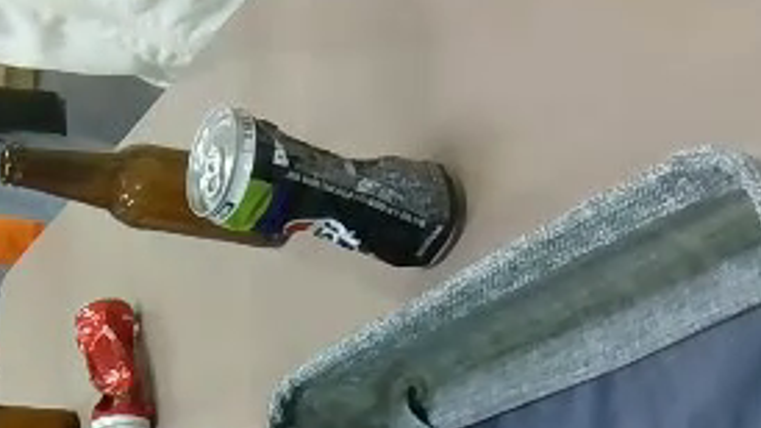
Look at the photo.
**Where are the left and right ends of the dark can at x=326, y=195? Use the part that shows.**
x=190, y=166 and x=462, y=227

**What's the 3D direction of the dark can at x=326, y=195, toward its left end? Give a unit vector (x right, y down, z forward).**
x=-0.85, y=-0.19, z=-0.49

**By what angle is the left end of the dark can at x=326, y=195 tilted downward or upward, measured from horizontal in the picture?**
13° up.

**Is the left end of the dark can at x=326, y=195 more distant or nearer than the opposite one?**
Nearer.

